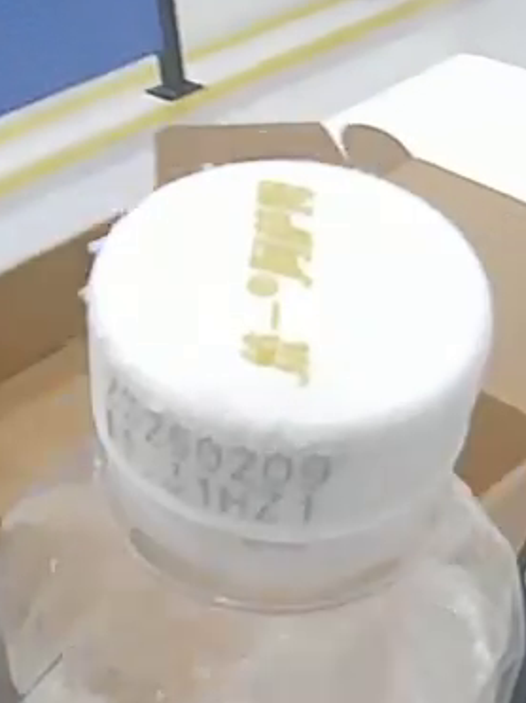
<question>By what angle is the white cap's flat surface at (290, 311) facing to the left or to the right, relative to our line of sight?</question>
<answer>8° to the right</answer>
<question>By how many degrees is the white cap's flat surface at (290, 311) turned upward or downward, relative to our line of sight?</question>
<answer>47° upward</answer>
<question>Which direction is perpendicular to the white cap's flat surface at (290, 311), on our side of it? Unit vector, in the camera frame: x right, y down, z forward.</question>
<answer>[0.07, -0.69, -0.72]</answer>
